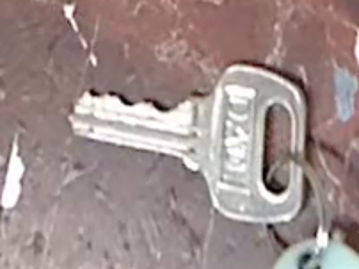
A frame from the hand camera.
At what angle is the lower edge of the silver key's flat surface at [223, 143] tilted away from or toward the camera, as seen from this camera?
3° away from the camera

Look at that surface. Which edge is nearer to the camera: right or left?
the right edge

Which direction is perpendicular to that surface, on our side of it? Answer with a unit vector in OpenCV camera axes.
x=-0.42, y=0.04, z=-0.91

